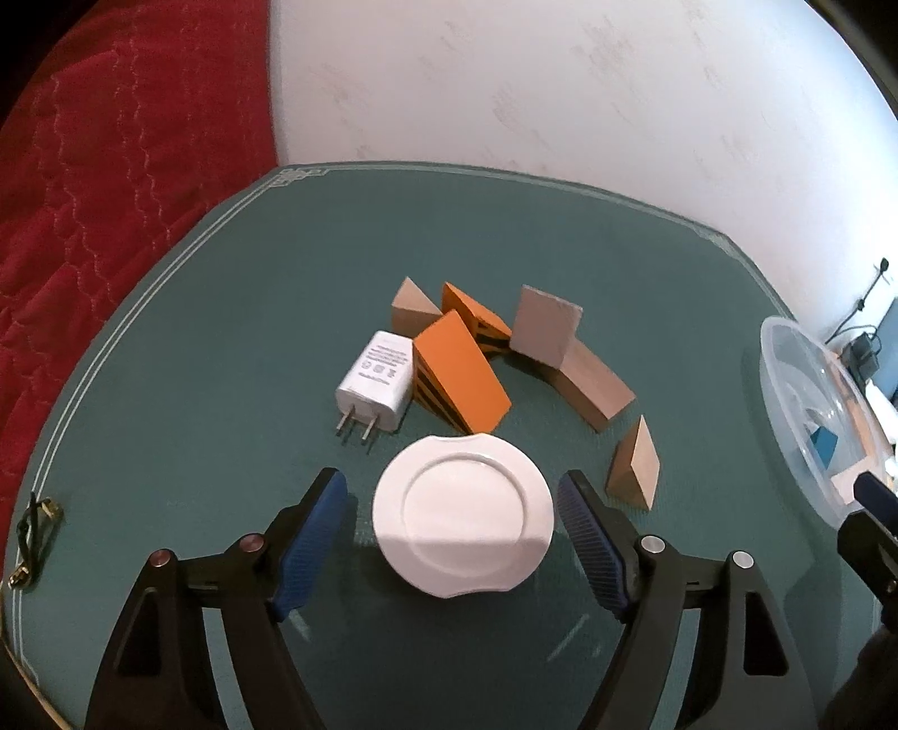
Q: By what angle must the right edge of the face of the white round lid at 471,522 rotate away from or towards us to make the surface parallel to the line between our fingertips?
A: Turn it 1 degree towards us.
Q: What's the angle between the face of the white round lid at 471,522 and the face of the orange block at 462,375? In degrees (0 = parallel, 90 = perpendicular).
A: 45 degrees.
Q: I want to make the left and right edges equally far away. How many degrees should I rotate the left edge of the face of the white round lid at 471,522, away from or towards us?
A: Turn it 6 degrees away from us.
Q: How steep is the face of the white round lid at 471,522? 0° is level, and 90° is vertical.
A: 4 degrees.
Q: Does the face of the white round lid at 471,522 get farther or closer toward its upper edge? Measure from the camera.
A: Farther.
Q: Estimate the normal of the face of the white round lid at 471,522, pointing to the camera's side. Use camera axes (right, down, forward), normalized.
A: [0.03, -0.61, -0.80]
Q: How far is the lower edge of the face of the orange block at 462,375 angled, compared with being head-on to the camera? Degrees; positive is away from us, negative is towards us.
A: -5
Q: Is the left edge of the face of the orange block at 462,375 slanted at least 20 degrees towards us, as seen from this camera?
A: Yep.
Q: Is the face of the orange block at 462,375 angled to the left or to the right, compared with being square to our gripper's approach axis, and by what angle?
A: 37 degrees to the right.
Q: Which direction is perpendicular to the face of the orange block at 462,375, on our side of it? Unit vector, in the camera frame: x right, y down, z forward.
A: [0.59, -0.09, -0.80]
